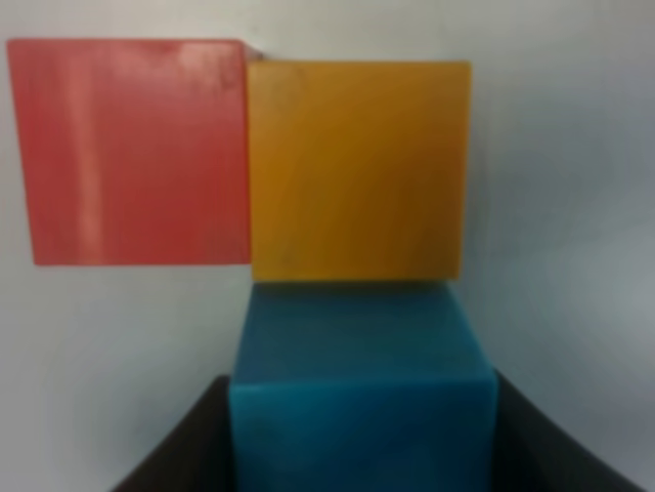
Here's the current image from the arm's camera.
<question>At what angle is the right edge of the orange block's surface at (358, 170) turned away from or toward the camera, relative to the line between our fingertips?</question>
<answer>1° away from the camera.</answer>
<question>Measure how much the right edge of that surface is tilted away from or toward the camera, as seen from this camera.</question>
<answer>5° away from the camera.</answer>
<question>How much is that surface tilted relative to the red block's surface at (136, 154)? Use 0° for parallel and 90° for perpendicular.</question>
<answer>2°.</answer>
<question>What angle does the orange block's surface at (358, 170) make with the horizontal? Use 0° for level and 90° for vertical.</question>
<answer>2°.</answer>
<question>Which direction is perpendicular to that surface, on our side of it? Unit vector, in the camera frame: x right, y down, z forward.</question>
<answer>x=0.04, y=0.24, z=-0.97</answer>
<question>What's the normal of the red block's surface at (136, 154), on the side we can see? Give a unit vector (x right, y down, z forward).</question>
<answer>x=0.07, y=0.26, z=-0.96</answer>
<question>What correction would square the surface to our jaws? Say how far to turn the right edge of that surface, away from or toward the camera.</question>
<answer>Turn it 2° toward the camera.</answer>
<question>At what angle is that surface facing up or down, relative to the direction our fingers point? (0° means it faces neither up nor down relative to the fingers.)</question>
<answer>8° up.</answer>
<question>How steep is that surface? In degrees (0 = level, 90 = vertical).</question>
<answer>2°.</answer>
